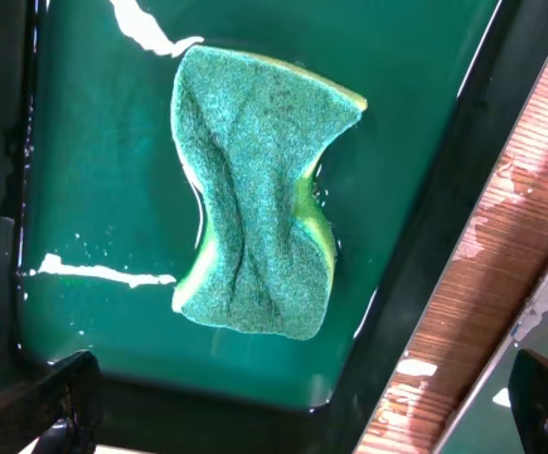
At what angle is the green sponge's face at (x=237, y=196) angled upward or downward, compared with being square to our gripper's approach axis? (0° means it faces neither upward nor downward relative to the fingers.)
Up by 4 degrees.

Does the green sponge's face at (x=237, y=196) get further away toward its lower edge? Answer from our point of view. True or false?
True.

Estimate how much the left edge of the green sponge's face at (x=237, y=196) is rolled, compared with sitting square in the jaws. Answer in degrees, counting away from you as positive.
-2

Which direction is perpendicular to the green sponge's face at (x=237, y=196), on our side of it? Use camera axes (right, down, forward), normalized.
x=-0.04, y=0.37, z=-0.93

